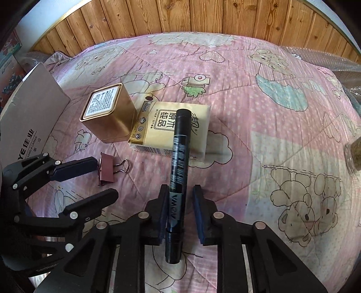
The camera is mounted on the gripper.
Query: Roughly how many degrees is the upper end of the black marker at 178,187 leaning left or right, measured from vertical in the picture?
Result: 5° right
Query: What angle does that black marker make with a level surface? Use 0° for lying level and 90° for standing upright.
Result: 15°
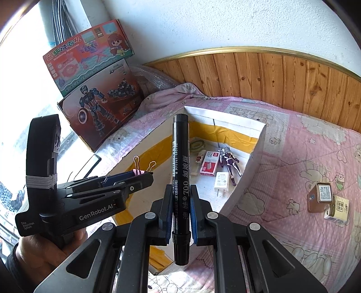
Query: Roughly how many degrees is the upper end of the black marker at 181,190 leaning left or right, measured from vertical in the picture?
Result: 1° left
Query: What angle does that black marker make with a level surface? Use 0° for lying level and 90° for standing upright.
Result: 32°
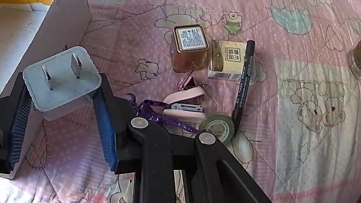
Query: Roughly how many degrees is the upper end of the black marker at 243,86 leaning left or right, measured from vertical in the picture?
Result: 11° right
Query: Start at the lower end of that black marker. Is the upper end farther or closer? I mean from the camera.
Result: farther
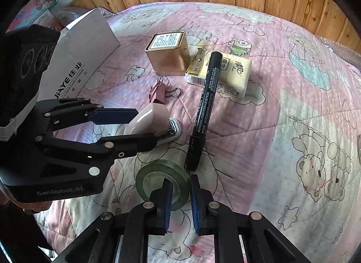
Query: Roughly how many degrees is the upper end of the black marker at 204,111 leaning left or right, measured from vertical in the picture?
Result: 13° right
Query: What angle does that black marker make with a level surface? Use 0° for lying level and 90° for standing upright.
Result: 15°
